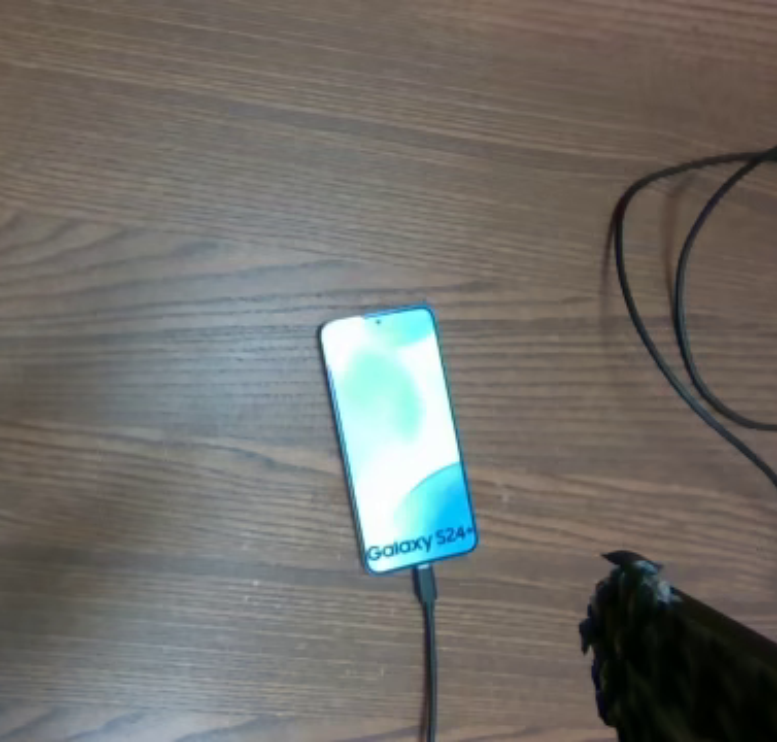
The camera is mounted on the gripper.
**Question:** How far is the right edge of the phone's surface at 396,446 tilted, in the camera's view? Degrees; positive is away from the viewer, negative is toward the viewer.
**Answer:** 21

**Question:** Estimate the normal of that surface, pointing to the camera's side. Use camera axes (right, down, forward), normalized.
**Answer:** (0.35, -0.04, -0.94)

